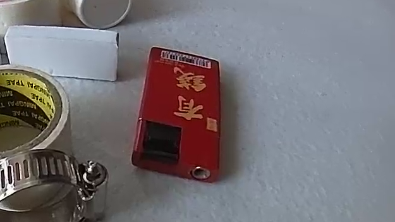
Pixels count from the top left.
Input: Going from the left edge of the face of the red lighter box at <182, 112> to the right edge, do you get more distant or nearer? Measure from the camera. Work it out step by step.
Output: Normal (right, down, forward): x=0.23, y=-0.69, z=-0.68
Result: more distant
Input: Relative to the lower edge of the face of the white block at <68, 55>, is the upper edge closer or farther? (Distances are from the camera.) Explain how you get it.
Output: Normal (right, down, forward): x=0.05, y=0.67, z=-0.74
Result: closer
